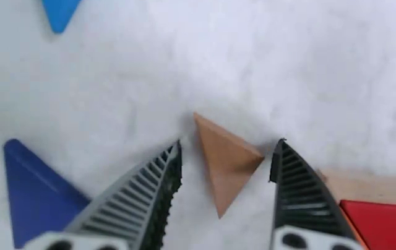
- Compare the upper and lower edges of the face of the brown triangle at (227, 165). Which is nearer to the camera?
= upper
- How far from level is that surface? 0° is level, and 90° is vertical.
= 4 deg
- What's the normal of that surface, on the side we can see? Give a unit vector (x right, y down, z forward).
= x=0.03, y=0.31, z=-0.95
